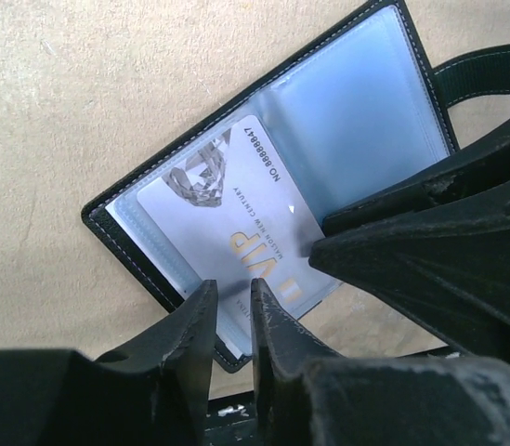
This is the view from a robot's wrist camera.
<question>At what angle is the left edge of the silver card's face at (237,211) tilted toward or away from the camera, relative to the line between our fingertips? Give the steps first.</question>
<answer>Normal (right, down, forward): (0.30, 0.25, -0.92)
Line between the fingertips: (1.00, 0.00, 0.02)
Result: 16° toward</answer>
